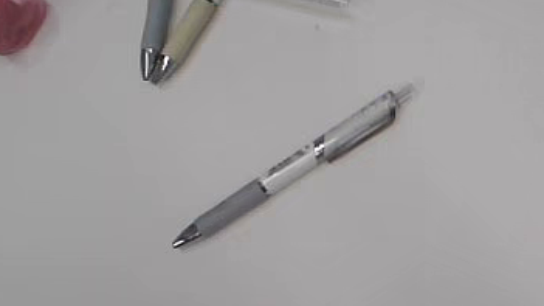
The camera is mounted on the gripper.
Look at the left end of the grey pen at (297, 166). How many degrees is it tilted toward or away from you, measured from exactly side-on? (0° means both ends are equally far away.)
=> 3 degrees away from me.
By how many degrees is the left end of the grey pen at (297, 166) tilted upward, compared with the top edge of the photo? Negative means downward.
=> -32
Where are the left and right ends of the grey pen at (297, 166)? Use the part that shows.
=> (172, 245) and (415, 91)
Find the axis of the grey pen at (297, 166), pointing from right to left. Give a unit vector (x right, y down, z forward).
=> x=-0.84, y=0.54, z=0.07
